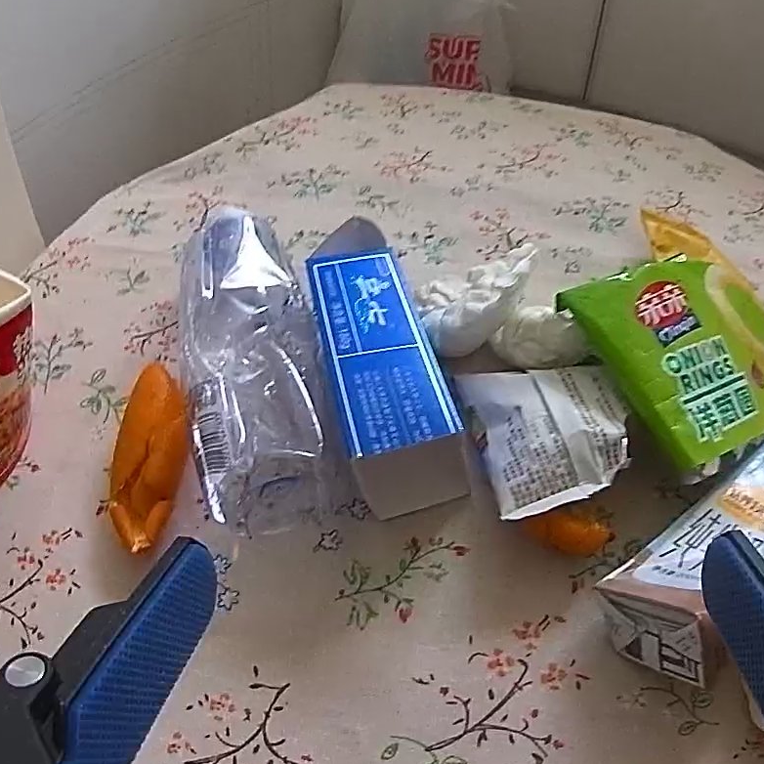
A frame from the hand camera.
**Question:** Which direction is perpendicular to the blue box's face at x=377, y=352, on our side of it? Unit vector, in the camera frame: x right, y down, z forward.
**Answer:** [0.01, -0.66, -0.75]

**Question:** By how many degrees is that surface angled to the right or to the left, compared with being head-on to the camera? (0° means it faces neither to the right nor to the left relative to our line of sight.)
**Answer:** To the right by 1 degree

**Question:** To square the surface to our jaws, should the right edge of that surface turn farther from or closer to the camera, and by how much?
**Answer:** Turn it closer to the camera by 5 degrees

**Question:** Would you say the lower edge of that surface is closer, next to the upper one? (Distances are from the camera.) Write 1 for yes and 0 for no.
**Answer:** 1

